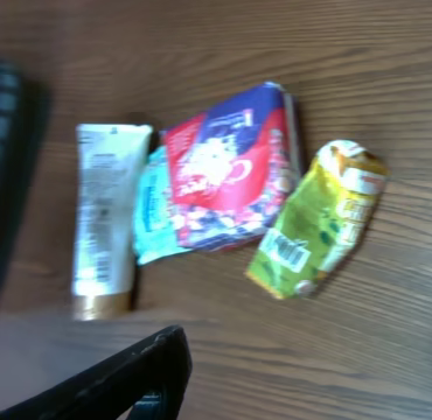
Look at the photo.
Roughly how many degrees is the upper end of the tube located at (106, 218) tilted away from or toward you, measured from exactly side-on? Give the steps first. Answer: Ends: upper (113, 120); lower (99, 319)
Axis, lower to upper (right, down, forward): [0.03, -0.99, 0.10]
Result: 5 degrees away from me
